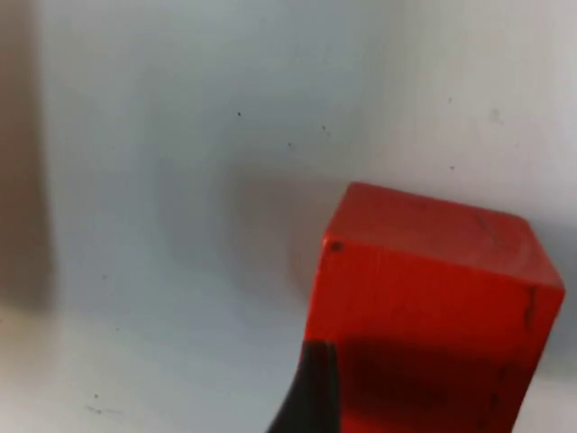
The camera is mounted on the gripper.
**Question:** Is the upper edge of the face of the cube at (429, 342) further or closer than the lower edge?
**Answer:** closer

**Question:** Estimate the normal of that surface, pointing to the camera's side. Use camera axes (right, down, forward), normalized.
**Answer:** (-0.22, 0.22, -0.95)

